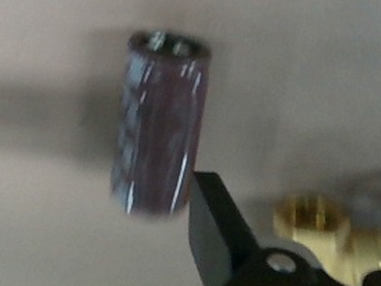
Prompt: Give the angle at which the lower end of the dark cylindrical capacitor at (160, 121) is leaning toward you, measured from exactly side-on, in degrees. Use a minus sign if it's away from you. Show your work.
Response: Ends: lower (148, 216); upper (170, 32)
Axis, upper to lower (right, down, forward): [-0.14, 0.90, 0.42]
Result: -24

